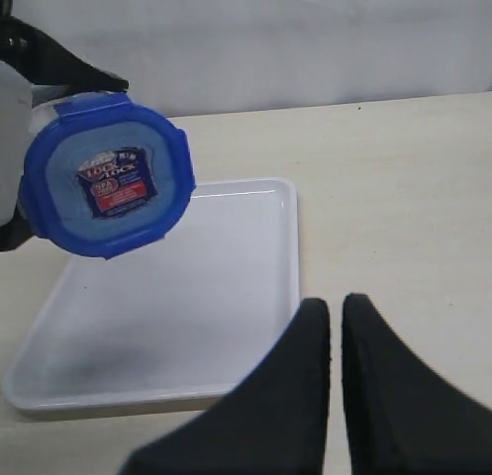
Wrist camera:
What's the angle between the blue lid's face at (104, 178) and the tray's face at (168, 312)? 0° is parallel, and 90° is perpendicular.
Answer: 89°
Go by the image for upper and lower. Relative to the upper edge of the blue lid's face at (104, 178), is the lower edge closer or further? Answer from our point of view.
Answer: Further
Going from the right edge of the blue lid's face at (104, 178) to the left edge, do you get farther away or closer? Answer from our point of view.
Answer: Closer
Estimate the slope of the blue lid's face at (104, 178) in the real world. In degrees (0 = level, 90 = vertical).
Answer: 89°
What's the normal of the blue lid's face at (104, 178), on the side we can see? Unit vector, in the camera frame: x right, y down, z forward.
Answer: (0.47, 0.46, -0.75)
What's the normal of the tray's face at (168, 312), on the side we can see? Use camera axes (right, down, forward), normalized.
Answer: (-0.12, -0.79, -0.60)
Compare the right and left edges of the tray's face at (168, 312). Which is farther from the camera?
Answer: Left
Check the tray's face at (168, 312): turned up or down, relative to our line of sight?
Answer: Up
